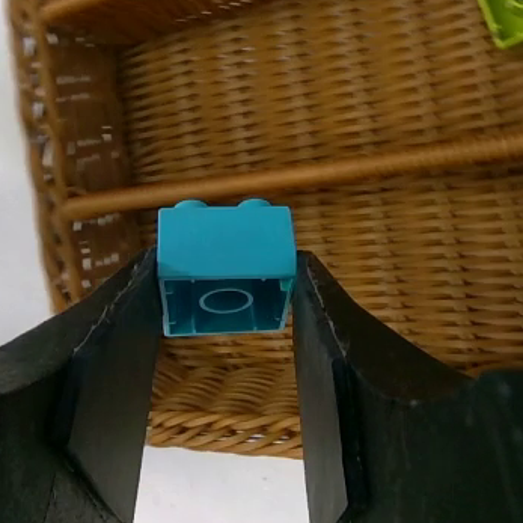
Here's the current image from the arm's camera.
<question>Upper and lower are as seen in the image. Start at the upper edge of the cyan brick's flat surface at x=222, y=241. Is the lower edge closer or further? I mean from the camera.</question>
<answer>Closer.</answer>
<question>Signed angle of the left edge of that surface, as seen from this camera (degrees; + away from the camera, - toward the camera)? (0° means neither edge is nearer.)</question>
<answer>-2</answer>
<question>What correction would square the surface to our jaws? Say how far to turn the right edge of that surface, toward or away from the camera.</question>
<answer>Turn it toward the camera by 5 degrees.</answer>
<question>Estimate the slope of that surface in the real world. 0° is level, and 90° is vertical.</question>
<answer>50 degrees.</answer>
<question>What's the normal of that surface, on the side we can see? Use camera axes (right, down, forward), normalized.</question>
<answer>x=0.09, y=-0.49, z=-0.87</answer>
